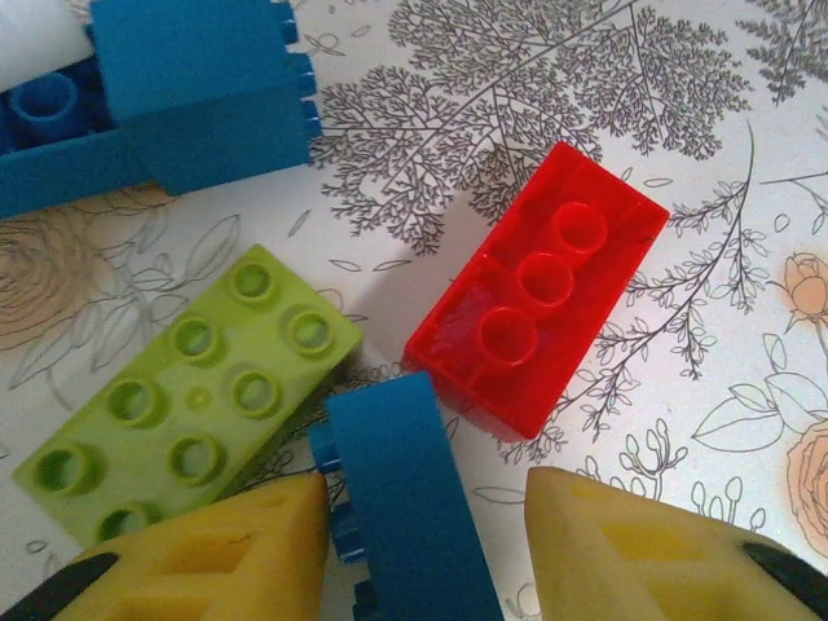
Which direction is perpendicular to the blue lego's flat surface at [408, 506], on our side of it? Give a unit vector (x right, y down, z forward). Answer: x=0.10, y=-0.31, z=-0.95
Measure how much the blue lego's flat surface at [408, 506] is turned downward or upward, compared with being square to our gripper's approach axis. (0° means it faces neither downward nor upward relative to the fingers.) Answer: upward by 44 degrees
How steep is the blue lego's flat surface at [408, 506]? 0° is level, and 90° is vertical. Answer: 1 degree
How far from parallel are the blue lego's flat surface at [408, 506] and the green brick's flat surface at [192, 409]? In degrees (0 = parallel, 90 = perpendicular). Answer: 1 degree
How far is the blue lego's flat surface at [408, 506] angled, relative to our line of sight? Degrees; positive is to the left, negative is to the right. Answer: -5
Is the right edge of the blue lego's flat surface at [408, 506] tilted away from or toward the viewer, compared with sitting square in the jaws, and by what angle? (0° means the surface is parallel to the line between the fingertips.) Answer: away from the viewer by 7 degrees
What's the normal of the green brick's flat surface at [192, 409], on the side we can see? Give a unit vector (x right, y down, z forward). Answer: x=0.10, y=-0.28, z=-0.95
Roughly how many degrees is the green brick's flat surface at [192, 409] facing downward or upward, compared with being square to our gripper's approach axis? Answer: upward by 42 degrees
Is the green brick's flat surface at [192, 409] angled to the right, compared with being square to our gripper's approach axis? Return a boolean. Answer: true
